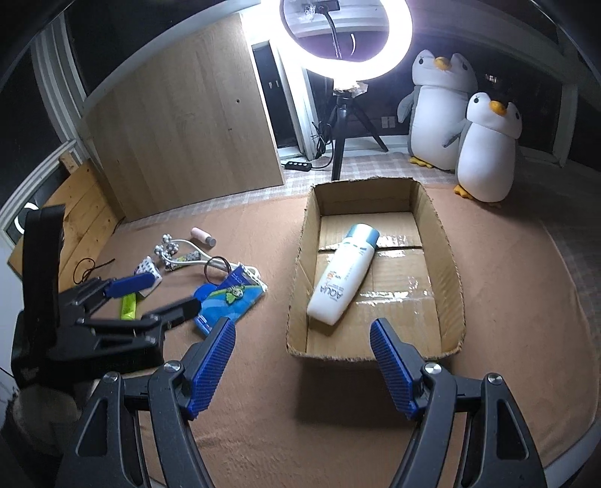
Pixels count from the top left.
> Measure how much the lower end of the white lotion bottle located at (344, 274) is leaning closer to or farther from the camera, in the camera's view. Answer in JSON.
{"direction": "closer", "degrees": 28}
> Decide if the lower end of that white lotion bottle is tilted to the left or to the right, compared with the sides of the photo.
left
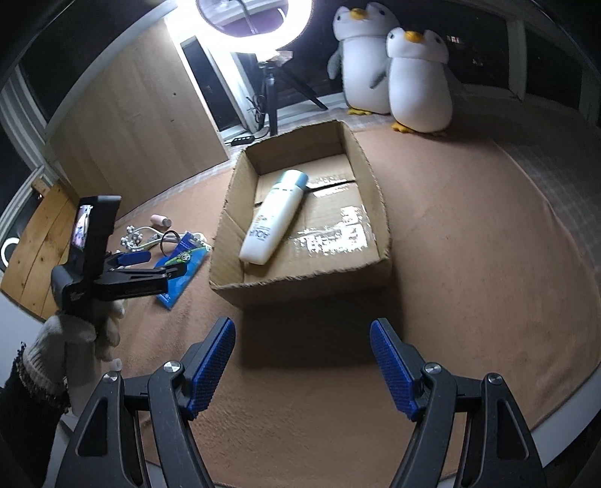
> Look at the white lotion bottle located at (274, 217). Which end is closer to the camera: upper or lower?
lower
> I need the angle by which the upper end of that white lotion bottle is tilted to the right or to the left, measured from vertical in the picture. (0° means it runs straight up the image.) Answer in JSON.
{"direction": "right", "degrees": 29}
